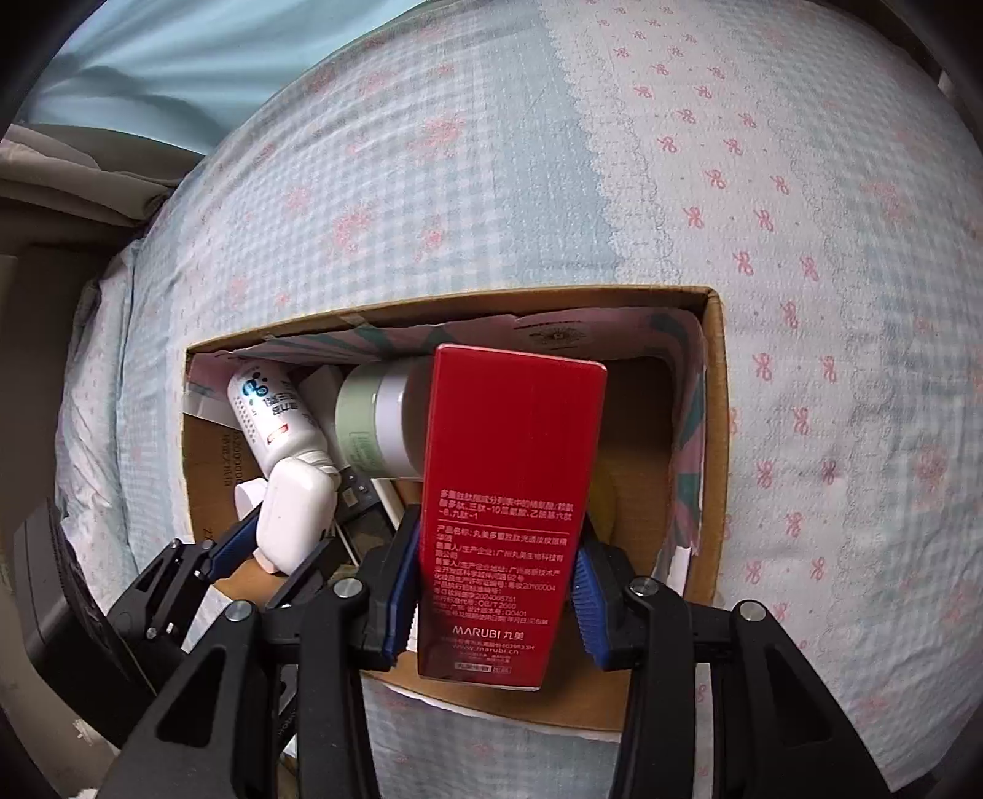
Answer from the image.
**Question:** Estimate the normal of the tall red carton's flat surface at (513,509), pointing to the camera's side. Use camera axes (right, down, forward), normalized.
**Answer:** x=-0.03, y=0.03, z=-1.00

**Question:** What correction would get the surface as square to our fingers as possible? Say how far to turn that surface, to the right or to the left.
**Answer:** turn it to the right by 2 degrees

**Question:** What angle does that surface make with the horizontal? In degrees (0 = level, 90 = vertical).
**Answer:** 19 degrees

